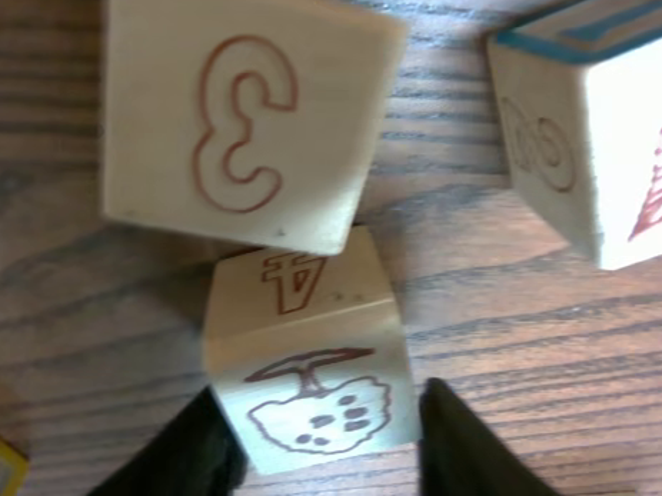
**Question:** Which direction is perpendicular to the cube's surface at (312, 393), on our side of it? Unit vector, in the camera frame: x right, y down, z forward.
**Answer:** [0.12, 0.40, -0.91]

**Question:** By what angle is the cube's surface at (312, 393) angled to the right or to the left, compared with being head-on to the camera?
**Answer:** To the right by 6°.

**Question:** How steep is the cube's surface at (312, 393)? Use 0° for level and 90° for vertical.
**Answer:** 7°.

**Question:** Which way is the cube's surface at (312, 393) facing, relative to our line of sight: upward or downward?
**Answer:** Downward.

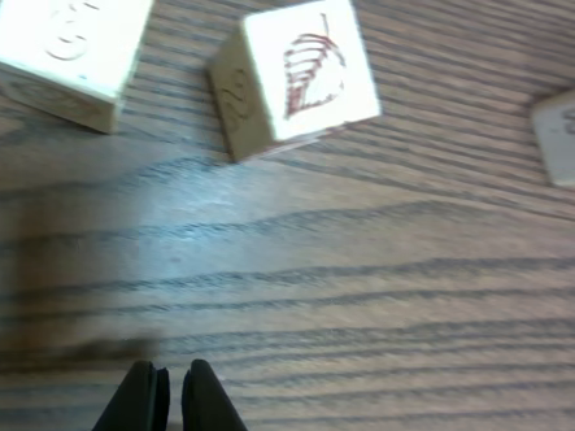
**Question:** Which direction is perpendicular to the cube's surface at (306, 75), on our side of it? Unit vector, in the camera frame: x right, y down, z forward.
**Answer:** [0.41, -0.06, -0.91]

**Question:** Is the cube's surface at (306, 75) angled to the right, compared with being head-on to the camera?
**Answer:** Yep.

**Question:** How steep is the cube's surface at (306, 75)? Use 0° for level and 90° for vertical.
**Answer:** 1°.

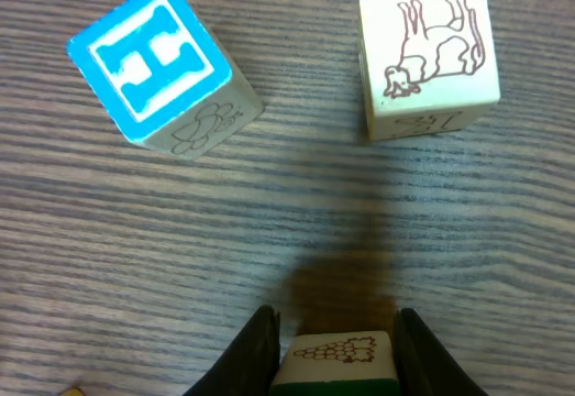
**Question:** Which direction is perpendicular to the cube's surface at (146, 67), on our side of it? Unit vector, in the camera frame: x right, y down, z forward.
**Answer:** [-0.18, -0.01, -0.98]

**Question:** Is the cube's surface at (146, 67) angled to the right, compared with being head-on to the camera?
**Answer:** Nope.

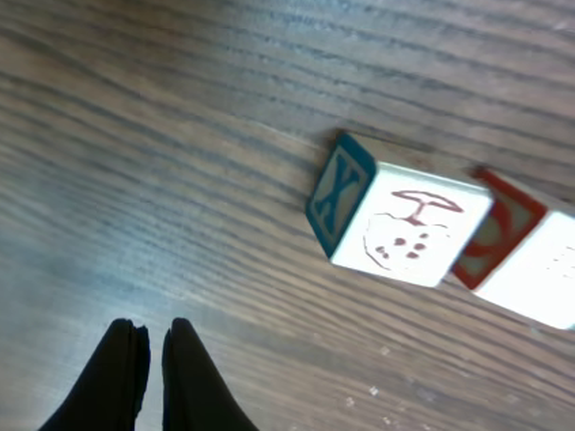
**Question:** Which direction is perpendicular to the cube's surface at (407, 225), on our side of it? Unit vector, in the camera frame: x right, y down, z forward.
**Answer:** [0.21, 0.49, -0.85]

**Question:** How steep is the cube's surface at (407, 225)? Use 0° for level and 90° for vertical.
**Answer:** 0°.

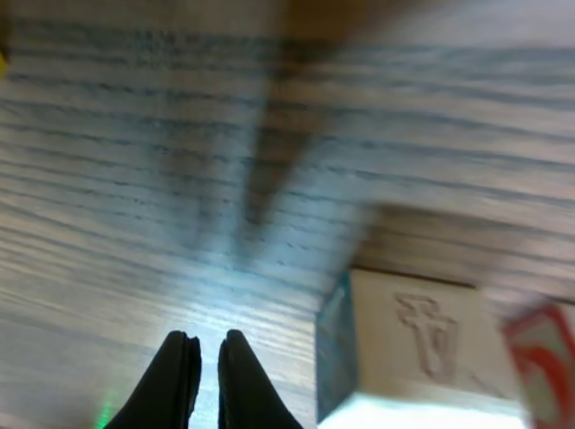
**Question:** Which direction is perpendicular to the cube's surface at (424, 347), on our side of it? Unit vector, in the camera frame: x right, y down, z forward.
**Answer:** [0.19, -0.69, -0.70]

